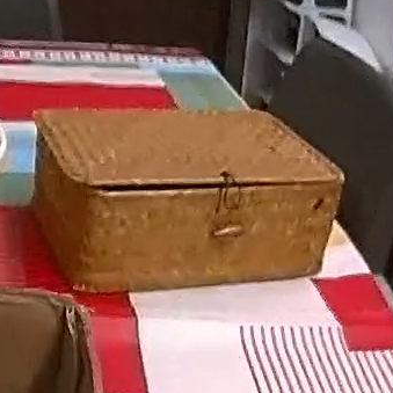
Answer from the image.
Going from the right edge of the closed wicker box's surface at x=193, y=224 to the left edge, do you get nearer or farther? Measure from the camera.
Nearer.

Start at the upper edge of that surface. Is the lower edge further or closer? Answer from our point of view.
Further.

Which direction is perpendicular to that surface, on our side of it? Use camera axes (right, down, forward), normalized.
(0.41, 0.43, -0.80)

